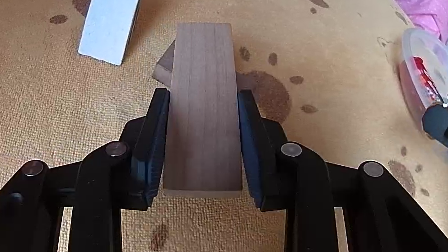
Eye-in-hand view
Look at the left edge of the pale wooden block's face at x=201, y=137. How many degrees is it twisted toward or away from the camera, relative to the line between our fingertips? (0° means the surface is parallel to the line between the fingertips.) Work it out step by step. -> Normal (right, down, forward): (0.09, -0.39, -0.92)
Line between the fingertips: (1.00, -0.01, 0.09)
Result: toward by 1 deg
